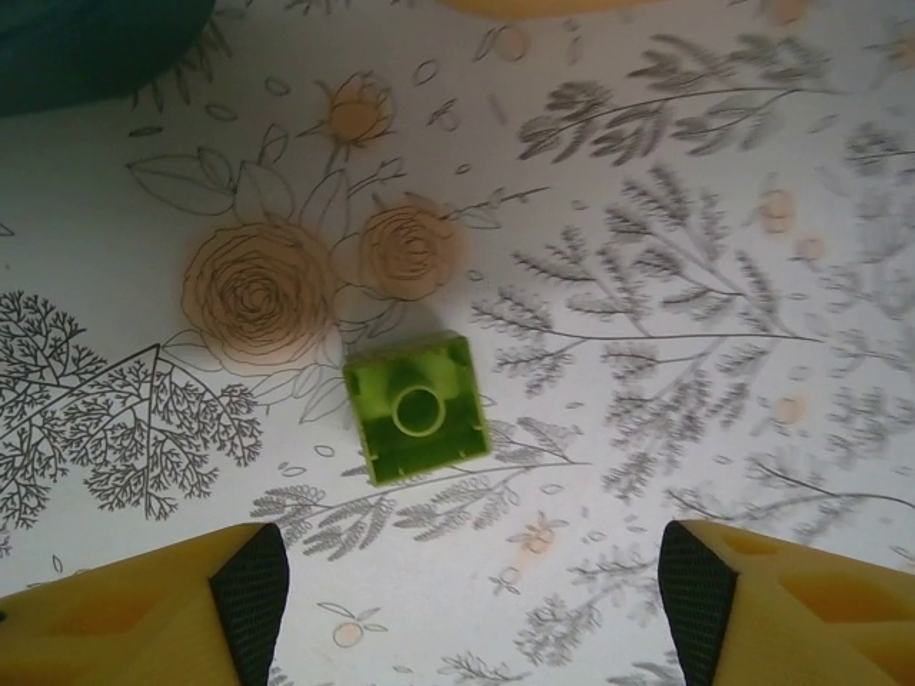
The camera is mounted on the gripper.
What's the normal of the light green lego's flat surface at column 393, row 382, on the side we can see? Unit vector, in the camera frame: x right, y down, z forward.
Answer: x=0.23, y=0.20, z=-0.95
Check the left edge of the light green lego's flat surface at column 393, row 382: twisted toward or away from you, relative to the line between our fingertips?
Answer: toward
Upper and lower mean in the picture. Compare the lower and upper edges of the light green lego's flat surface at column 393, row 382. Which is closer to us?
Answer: upper
